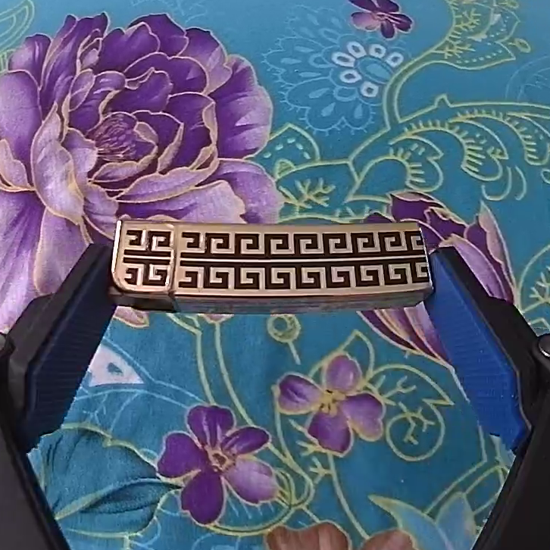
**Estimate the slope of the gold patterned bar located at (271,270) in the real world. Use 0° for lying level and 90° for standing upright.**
0 degrees

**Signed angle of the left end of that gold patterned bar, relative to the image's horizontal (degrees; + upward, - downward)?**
0

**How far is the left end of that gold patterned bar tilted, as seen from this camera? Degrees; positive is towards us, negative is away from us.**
5

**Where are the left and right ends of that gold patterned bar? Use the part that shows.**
(110,265) and (431,264)

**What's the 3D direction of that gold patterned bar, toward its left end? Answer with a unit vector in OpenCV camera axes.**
[-1.00, 0.00, -0.09]

